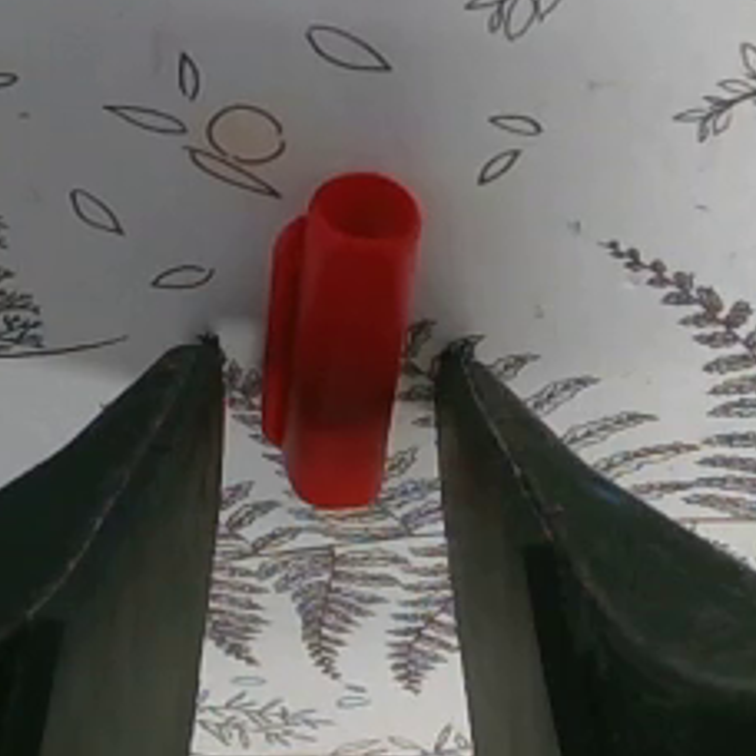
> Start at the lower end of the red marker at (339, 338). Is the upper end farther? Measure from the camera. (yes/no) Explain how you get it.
Ends: upper (355, 171); lower (323, 507)
Axis, lower to upper (right, down, forward): [0.09, -0.66, -0.75]
Result: no
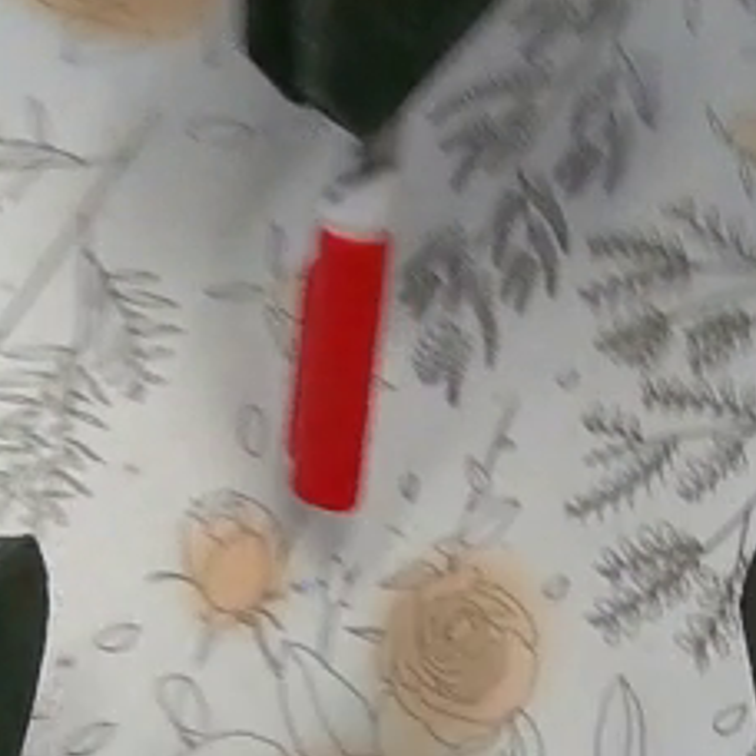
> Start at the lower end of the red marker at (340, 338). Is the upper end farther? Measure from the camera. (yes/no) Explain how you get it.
Ends: upper (361, 163); lower (318, 510)
Axis, lower to upper (right, down, forward): [0.13, -0.92, -0.36]
Result: no
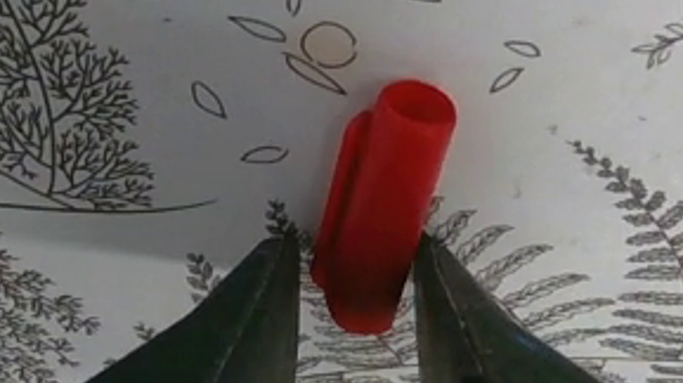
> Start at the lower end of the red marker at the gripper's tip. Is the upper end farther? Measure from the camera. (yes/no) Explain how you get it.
Ends: upper (410, 79); lower (347, 331)
Axis, lower to upper (right, down, forward): [0.16, -0.74, -0.66]
Result: no
